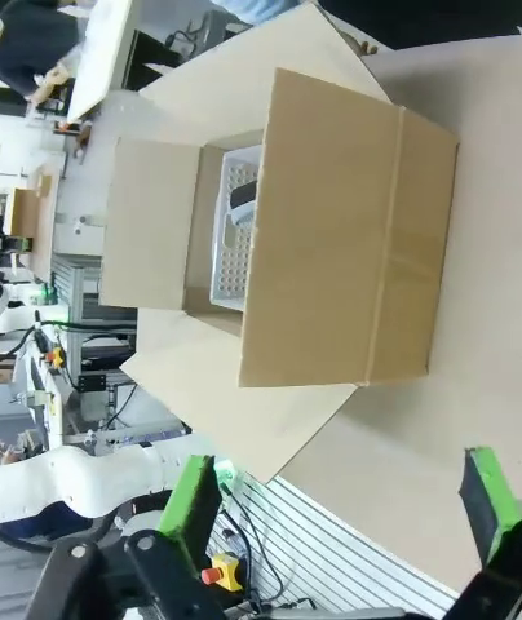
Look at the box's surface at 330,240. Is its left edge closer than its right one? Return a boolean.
true
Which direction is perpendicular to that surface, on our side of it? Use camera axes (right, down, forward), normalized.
(0.49, 0.19, -0.85)
